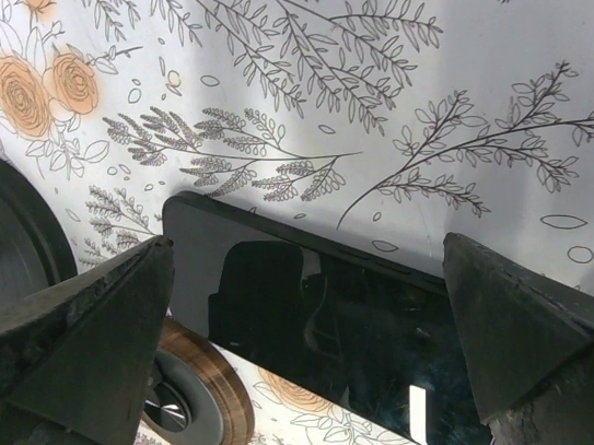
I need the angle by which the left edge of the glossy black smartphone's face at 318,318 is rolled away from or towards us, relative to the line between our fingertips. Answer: away by 25 deg
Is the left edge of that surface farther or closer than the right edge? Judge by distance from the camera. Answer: farther
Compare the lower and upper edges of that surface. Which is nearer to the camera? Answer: upper
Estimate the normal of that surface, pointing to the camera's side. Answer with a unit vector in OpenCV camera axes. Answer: (-0.46, 0.42, -0.78)
